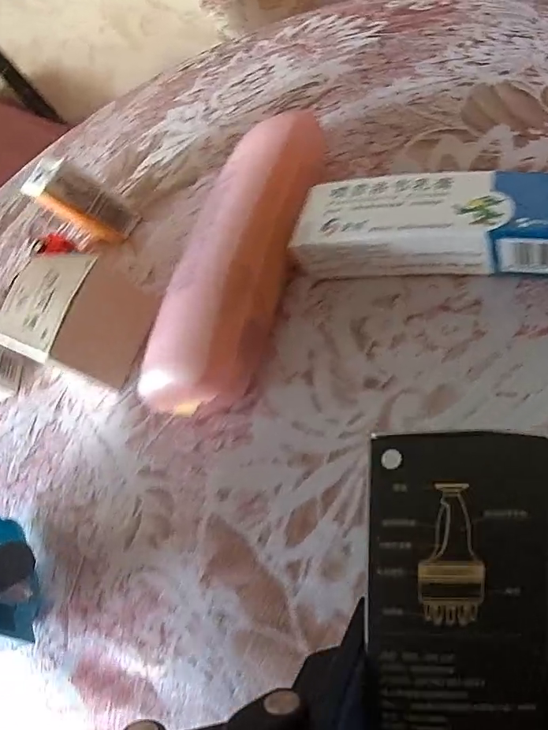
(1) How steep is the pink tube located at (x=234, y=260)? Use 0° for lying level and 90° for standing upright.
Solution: 1°
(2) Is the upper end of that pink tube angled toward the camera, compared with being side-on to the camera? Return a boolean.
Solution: false
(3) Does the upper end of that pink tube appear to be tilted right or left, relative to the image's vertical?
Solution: right
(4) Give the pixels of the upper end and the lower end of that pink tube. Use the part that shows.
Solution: (x=306, y=111) and (x=183, y=418)
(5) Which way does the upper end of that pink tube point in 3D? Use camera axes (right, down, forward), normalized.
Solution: x=0.24, y=-0.93, z=0.29
